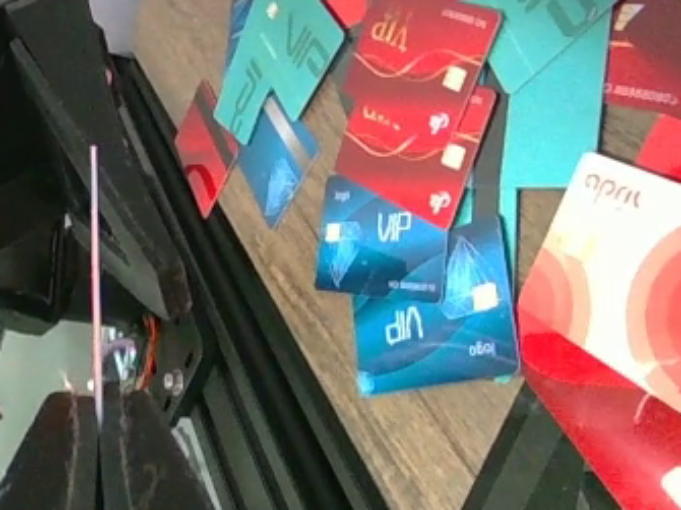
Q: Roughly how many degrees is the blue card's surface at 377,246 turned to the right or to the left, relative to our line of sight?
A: 53° to the left
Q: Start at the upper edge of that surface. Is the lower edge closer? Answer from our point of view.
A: yes
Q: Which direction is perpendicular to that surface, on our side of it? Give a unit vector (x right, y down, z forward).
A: x=-0.82, y=-0.13, z=-0.56
